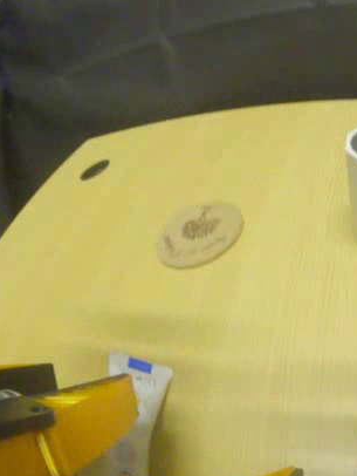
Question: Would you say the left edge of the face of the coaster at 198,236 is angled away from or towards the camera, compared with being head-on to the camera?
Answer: Away

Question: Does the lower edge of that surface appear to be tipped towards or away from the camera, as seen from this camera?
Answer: Towards

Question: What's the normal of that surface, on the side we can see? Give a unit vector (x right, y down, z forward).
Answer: [-0.40, -0.70, -0.60]

